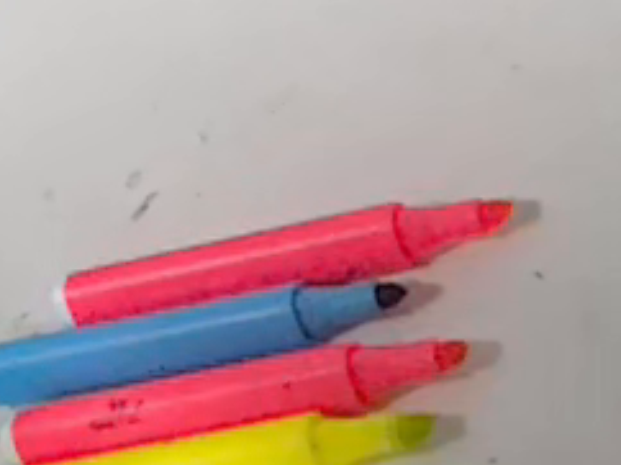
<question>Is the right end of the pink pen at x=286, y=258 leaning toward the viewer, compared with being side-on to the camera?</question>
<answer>yes</answer>
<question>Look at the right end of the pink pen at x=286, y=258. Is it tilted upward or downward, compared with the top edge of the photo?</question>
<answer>up</answer>
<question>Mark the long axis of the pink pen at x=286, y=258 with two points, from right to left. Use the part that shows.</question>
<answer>x=516, y=216 and x=64, y=299</answer>
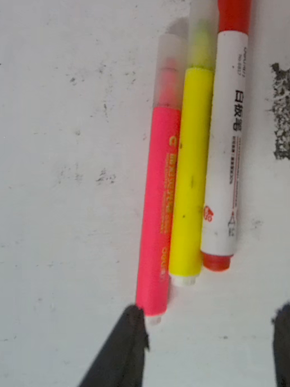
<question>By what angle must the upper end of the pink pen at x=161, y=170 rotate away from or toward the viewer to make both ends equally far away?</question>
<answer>turn it away from the viewer by 1°</answer>
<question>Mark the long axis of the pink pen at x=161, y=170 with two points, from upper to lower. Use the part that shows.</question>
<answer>x=173, y=34 and x=148, y=323</answer>
